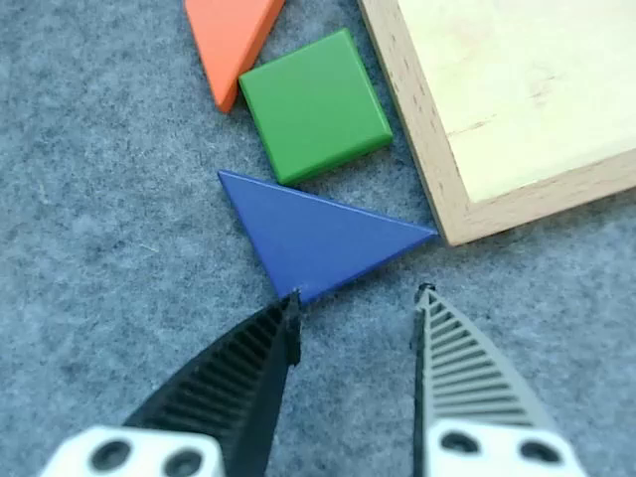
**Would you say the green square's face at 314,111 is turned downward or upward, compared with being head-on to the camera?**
Up

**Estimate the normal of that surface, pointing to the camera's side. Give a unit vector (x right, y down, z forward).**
x=-0.10, y=-0.10, z=-0.99

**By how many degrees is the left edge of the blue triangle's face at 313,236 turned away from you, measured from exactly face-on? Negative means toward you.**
7

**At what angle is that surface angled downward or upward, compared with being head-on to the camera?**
5 degrees up

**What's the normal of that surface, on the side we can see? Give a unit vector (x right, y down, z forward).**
x=-0.10, y=-0.08, z=-0.99

